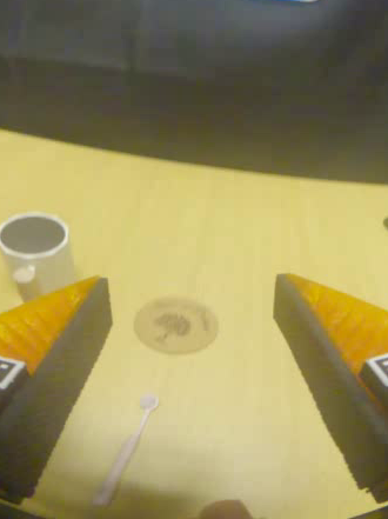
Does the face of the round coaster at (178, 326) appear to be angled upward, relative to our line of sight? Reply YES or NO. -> YES
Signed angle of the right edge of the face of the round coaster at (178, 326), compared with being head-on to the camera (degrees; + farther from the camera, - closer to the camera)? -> 6
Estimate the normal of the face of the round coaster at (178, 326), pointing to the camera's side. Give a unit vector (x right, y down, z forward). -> x=0.11, y=-0.69, z=-0.71
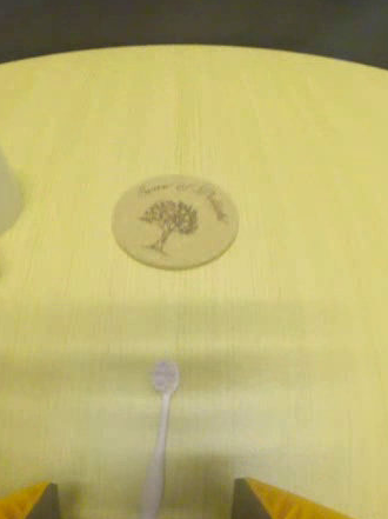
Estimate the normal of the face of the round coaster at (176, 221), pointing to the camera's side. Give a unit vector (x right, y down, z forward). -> x=0.03, y=-0.55, z=-0.83
